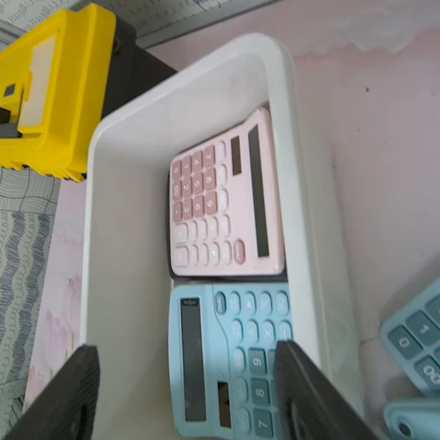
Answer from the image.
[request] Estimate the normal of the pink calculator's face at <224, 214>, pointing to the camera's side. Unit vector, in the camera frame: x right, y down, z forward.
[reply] [-0.73, -0.09, -0.68]
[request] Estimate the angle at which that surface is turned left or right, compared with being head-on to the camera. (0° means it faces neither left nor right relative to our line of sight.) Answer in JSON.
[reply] {"direction": "left", "degrees": 46}
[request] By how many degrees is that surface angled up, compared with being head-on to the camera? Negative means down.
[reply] 8
